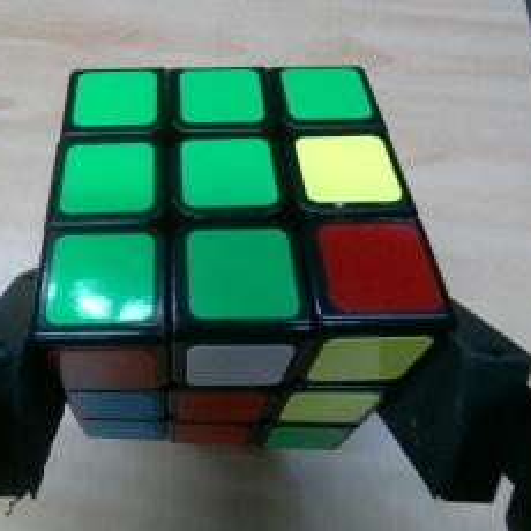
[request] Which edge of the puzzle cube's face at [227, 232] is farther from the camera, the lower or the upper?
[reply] The upper edge
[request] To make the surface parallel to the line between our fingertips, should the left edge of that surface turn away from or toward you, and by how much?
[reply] Turn it toward me by 4 degrees
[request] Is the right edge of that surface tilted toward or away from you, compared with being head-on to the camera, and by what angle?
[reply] Away from me by 3 degrees
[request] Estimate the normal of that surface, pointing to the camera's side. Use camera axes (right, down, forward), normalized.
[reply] x=0.11, y=-0.53, z=-0.84
